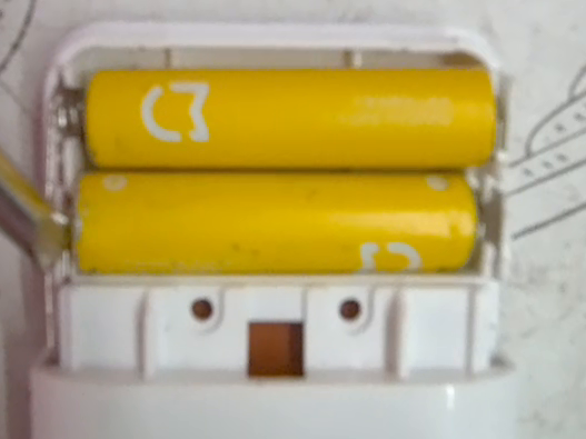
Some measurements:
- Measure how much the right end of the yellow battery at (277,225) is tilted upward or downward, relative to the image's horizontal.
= 0 degrees
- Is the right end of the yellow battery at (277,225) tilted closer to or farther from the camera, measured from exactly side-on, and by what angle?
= farther from the camera by 4 degrees
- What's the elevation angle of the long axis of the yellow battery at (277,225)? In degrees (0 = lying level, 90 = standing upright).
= 1 degree
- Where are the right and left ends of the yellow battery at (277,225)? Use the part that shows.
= (478,225) and (75,224)
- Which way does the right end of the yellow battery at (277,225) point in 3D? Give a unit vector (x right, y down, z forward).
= x=1.00, y=0.00, z=0.08
